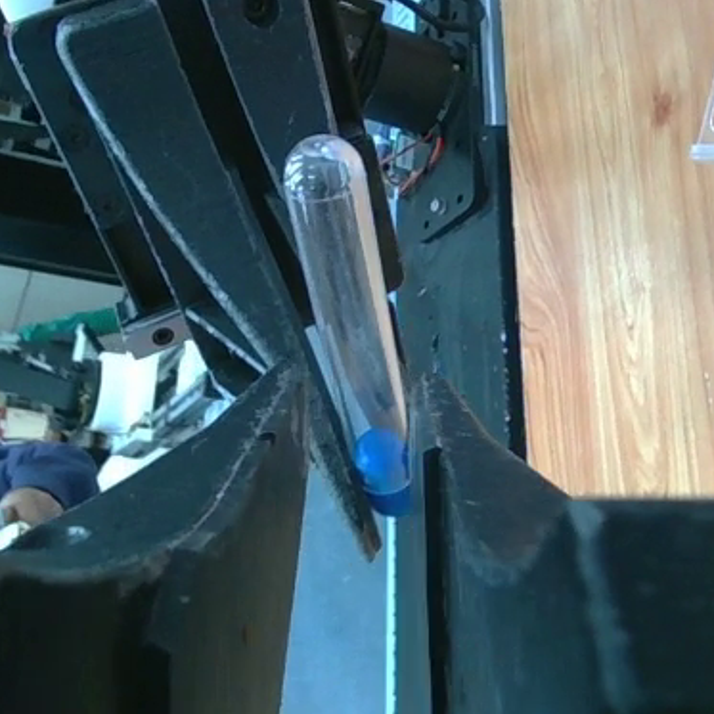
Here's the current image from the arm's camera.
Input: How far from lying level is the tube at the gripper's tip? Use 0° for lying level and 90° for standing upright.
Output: 32 deg.
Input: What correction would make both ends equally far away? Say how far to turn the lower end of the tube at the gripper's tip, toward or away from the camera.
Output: Turn it toward the camera by 49 deg.
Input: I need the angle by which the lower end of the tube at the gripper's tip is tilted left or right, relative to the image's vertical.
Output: Right by 11 deg.
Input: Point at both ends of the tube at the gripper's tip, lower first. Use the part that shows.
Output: (396, 516) and (319, 135)
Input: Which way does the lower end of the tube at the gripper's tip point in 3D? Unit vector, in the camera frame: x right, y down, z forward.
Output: (0.14, 0.66, 0.74)
